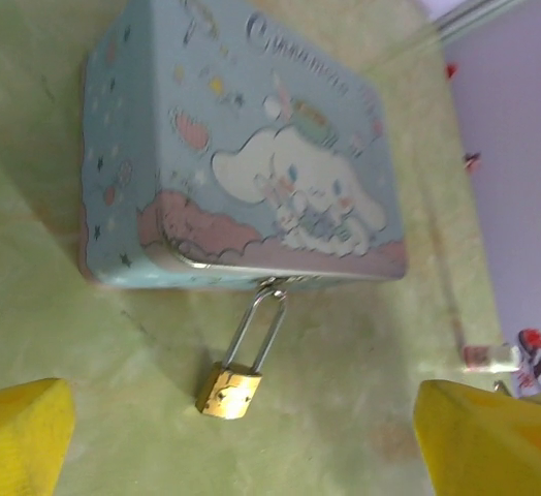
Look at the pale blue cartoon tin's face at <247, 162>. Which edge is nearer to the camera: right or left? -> left
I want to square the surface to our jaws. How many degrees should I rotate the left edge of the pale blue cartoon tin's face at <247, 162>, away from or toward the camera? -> turn it away from the camera by 42°
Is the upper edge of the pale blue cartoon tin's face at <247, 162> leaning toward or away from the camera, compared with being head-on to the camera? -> away
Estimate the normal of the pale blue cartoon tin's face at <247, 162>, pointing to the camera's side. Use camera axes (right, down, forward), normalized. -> x=0.72, y=-0.20, z=-0.67
